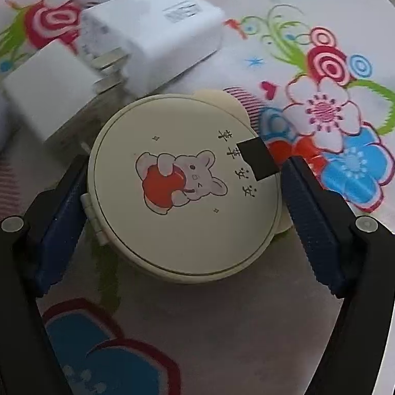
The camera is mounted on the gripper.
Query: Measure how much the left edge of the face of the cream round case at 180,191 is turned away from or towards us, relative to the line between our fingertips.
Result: 14° towards
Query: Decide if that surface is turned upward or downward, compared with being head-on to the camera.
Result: Up
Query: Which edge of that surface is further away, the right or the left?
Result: Right
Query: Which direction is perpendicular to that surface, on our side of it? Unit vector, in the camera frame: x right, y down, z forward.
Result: x=0.27, y=-0.29, z=-0.92
